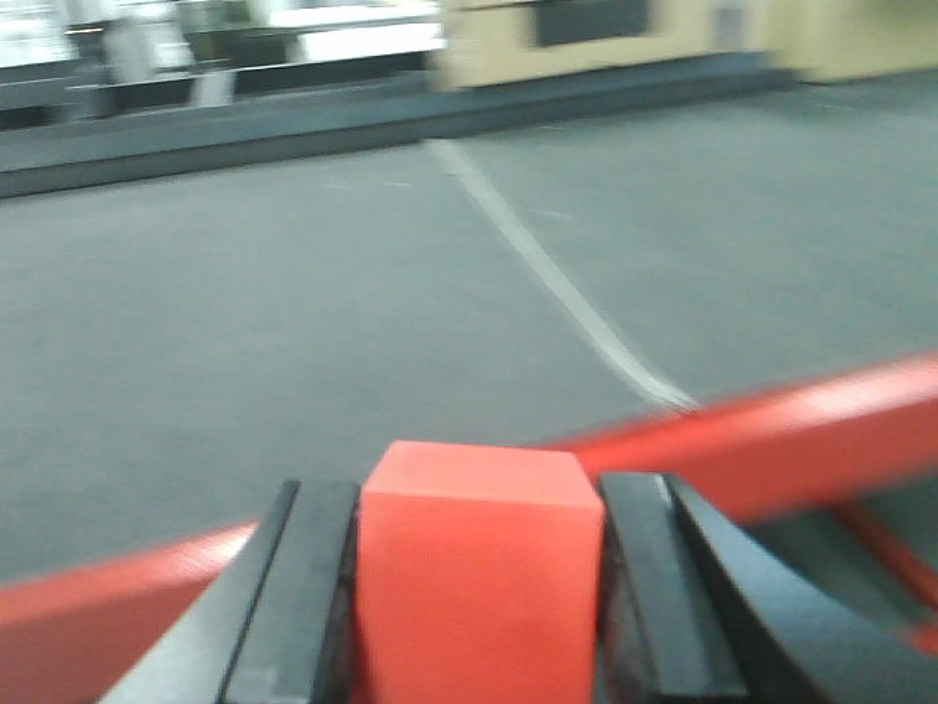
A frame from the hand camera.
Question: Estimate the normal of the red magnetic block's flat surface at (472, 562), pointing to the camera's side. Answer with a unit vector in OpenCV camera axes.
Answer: x=-0.03, y=0.14, z=-0.99

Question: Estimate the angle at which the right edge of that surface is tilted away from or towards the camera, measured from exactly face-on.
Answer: towards by 2°

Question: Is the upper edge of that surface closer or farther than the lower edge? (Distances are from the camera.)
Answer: closer

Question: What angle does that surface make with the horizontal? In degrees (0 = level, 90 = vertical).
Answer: 65°

